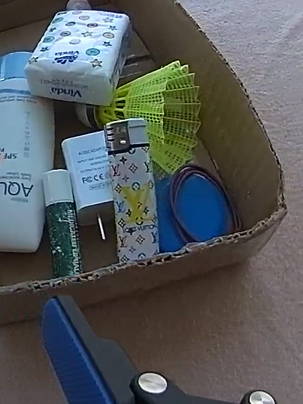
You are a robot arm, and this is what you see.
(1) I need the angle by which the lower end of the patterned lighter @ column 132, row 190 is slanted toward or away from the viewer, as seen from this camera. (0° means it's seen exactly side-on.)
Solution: 1° away
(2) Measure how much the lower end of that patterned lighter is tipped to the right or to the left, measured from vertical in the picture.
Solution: 7° right
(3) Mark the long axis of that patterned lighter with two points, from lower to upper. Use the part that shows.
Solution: column 139, row 261 and column 122, row 119
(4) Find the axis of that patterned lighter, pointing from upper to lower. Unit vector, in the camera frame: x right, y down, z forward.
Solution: x=0.12, y=0.99, z=0.04
